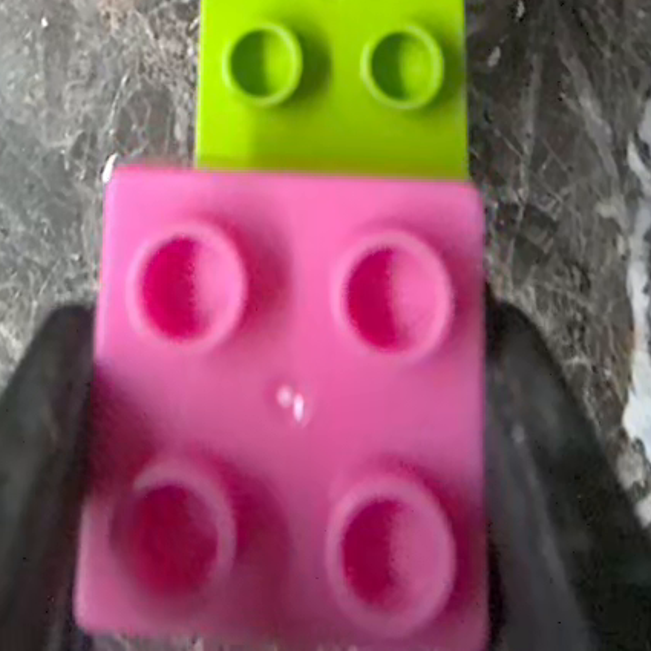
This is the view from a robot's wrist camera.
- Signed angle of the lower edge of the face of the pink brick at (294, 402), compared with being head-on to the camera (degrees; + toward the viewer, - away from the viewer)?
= -7
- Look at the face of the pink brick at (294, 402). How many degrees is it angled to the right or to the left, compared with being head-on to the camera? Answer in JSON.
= {"direction": "none", "degrees": 0}
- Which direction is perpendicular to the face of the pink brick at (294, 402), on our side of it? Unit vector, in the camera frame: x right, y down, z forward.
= (0.02, 0.07, -1.00)
